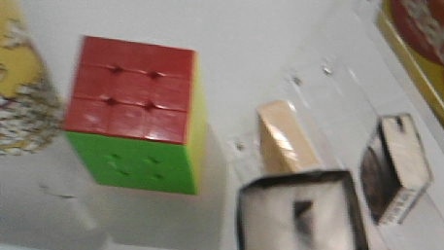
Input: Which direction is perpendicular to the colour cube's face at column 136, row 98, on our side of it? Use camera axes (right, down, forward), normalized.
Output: (0.01, -0.53, -0.85)
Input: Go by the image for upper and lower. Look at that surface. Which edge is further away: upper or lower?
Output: the upper edge
